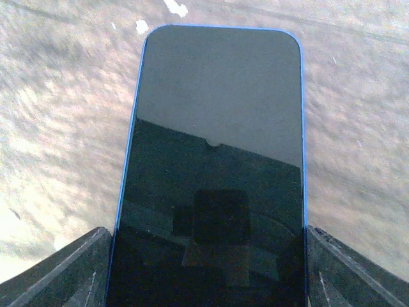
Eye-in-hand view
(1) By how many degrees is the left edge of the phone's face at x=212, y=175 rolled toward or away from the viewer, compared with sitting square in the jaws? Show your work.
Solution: Normal (right, down, forward): [-0.02, -0.24, -0.97]
Line between the fingertips: [1.00, 0.00, -0.01]
Result: 1° away from the viewer
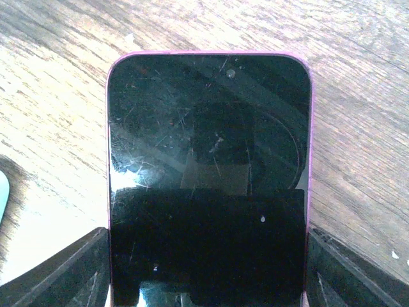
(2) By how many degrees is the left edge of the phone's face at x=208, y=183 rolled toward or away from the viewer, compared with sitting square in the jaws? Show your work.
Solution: Normal (right, down, forward): [-0.01, 0.04, -1.00]
Line between the fingertips: [1.00, 0.00, -0.01]
Result: 0°
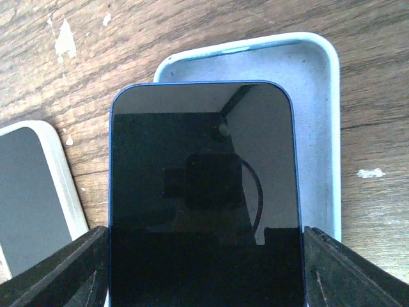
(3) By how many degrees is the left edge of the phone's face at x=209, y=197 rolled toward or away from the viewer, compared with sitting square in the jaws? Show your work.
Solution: Normal (right, down, forward): [-0.05, -0.08, -1.00]
Line between the fingertips: [1.00, 0.00, -0.01]
Result: 2° away from the viewer
